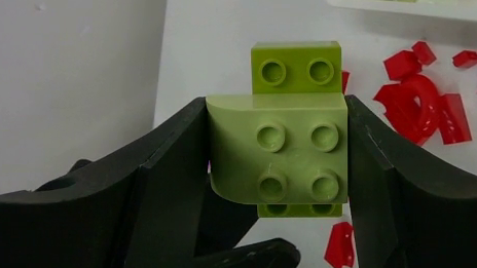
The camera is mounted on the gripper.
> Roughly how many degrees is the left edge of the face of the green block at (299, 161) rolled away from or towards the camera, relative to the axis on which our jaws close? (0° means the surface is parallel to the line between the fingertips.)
Away by 5 degrees
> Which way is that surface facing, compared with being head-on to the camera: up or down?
Down
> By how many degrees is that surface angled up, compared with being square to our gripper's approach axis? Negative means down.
42
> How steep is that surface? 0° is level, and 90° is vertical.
46 degrees
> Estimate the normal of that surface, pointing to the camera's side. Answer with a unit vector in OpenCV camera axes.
x=-0.21, y=0.32, z=-0.92
